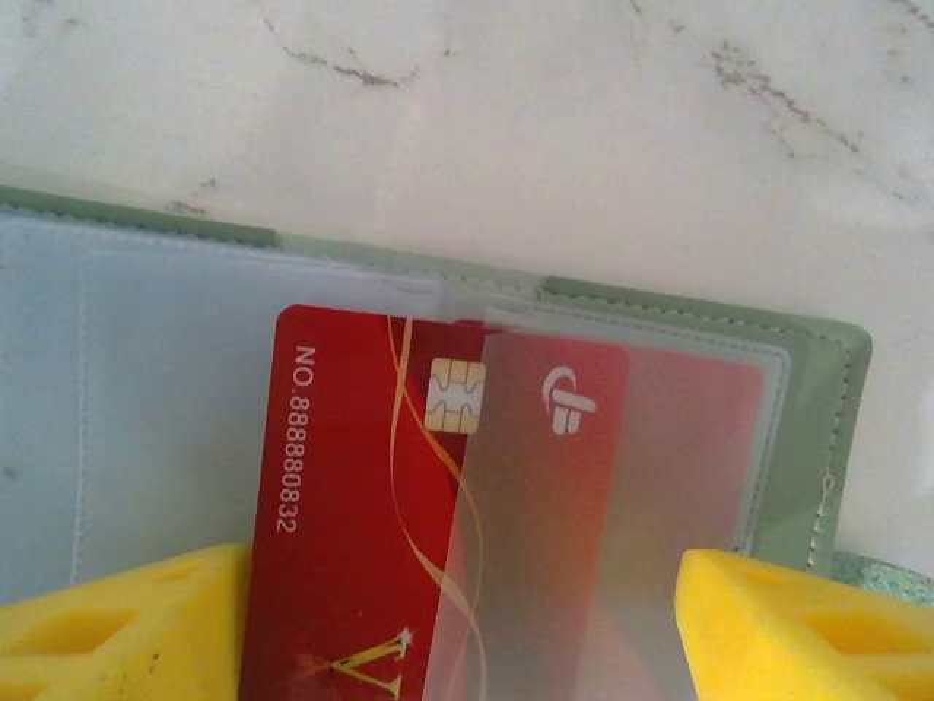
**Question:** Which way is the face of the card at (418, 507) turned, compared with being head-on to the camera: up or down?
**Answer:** Down

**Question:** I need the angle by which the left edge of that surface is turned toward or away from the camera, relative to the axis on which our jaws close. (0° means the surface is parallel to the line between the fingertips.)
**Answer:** 14° toward

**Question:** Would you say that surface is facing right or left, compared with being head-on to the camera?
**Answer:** Right

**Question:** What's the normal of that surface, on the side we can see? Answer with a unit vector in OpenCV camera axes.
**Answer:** (0.23, 0.09, -0.97)

